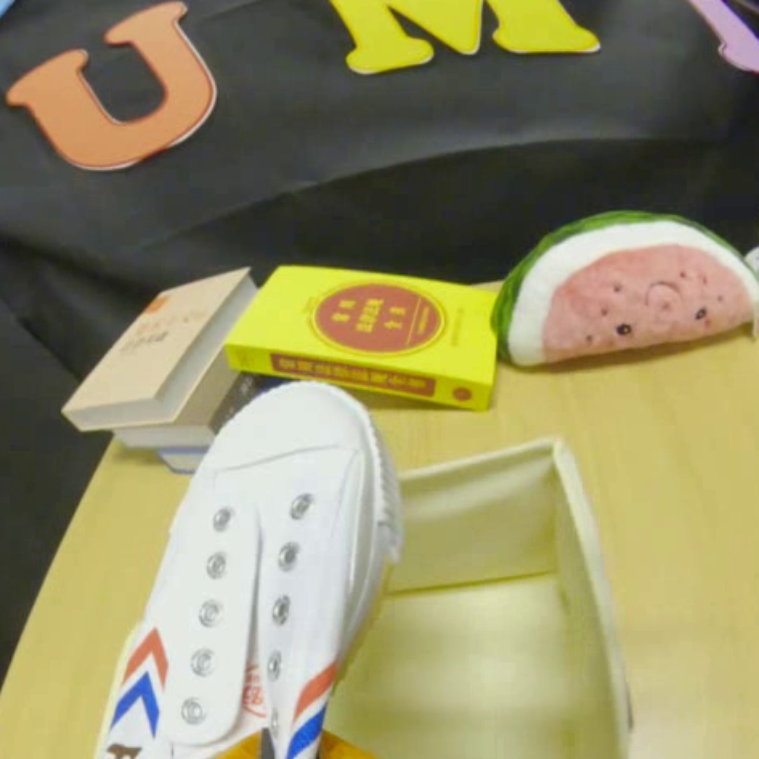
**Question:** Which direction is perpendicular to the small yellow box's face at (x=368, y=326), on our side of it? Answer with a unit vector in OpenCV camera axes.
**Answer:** [0.00, -0.67, -0.74]

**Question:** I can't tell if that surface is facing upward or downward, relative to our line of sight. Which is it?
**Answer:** Up

